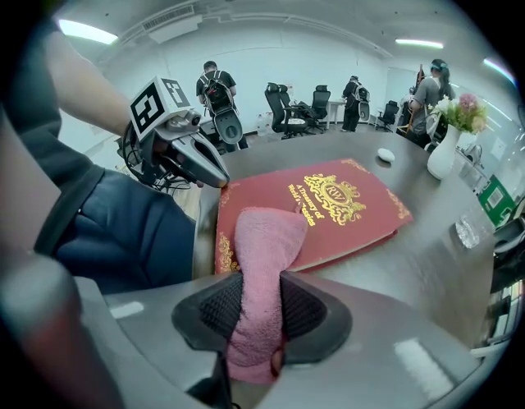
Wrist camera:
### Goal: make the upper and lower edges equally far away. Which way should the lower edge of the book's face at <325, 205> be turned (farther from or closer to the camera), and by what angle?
turn it farther from the camera by 44°

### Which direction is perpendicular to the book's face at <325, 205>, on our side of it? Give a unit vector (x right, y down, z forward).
(-0.15, -0.69, -0.71)

